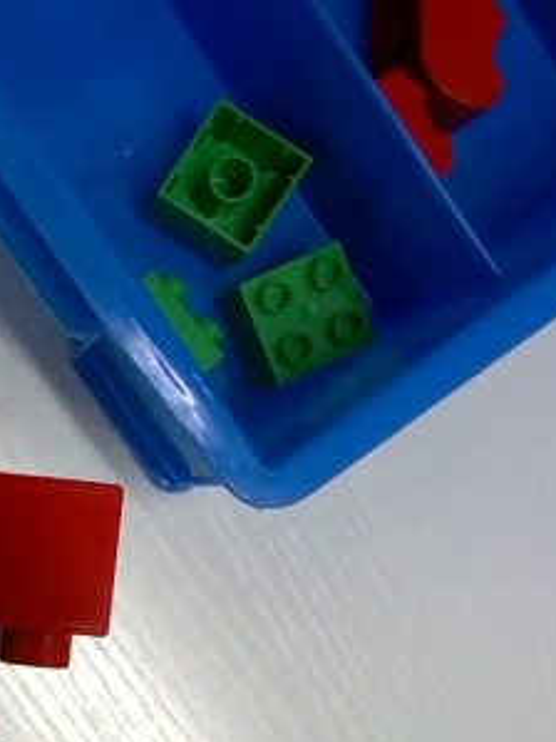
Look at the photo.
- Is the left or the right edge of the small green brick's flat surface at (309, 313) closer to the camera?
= the left edge
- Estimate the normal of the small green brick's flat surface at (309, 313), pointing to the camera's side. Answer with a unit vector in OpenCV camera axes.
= (0.35, -0.08, -0.93)
